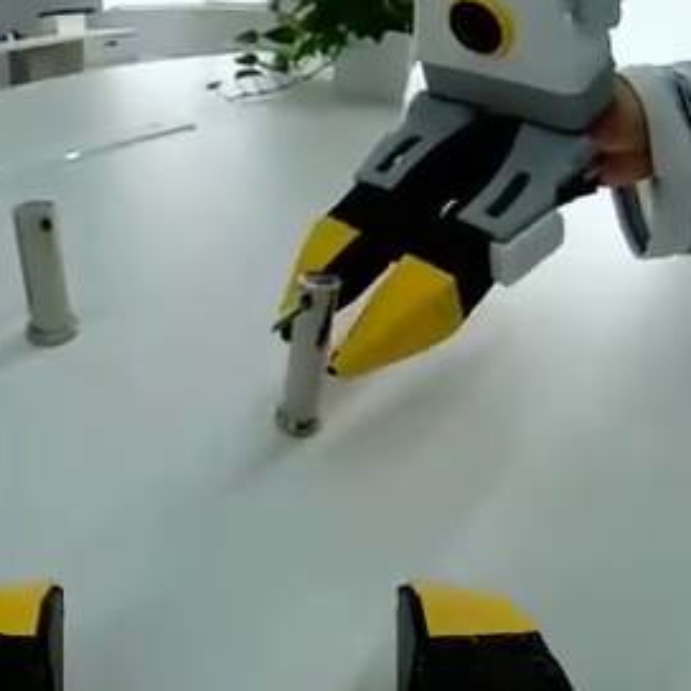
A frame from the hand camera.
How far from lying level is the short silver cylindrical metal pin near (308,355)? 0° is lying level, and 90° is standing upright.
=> 90°
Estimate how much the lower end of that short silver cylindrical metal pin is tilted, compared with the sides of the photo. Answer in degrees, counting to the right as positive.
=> -8
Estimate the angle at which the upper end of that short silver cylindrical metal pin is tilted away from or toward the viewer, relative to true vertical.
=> 0°
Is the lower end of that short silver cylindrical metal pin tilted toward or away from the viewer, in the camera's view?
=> away
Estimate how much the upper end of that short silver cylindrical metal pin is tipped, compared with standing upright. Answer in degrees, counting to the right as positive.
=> 0
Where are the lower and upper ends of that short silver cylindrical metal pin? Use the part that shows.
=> (295,436) and (319,273)
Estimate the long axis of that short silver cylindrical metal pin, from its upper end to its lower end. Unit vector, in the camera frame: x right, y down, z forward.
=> (-0.16, 0.81, 0.57)
